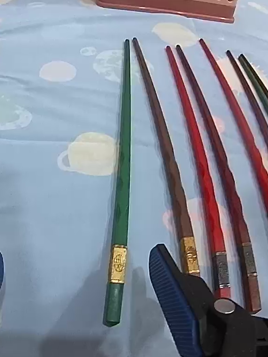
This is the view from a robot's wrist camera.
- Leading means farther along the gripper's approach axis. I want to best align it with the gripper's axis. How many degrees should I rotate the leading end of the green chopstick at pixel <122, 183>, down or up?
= Turn it 40 degrees down.
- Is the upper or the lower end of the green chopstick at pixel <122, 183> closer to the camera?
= Lower.
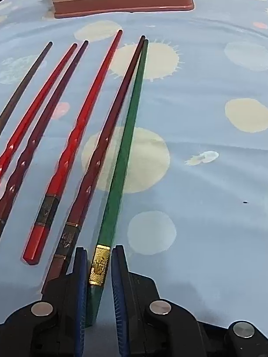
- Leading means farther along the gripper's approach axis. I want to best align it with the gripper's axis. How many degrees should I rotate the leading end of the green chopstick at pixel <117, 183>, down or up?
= Turn it 45 degrees down.
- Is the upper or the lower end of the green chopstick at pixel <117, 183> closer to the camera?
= Lower.
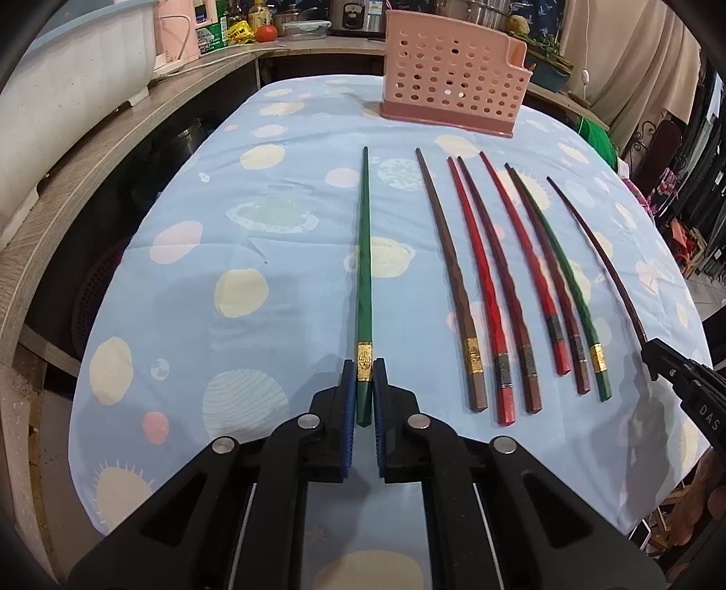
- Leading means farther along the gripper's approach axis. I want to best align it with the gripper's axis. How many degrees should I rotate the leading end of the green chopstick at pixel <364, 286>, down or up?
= Turn it 42 degrees down.
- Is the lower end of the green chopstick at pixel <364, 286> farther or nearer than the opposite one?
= Nearer.
